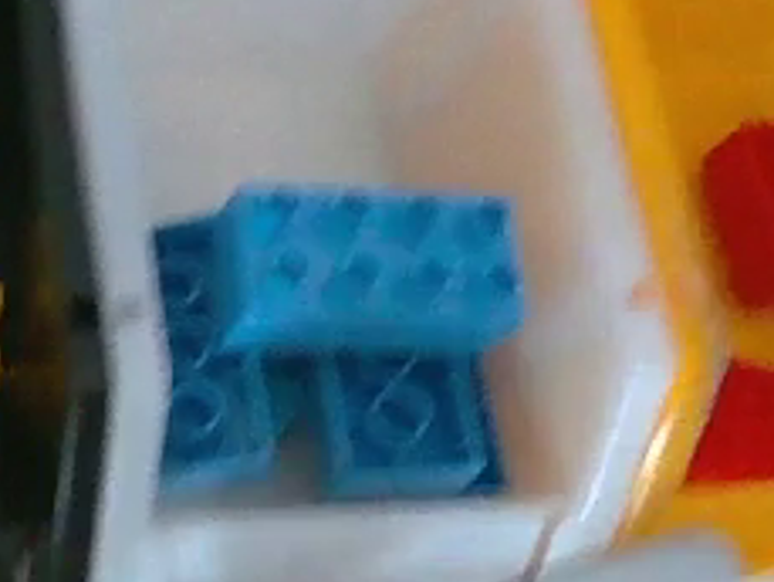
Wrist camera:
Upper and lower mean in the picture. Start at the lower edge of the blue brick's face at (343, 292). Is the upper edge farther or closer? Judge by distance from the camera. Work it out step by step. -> Normal (right, down, forward): x=0.44, y=-0.35, z=-0.83
Result: Farther.
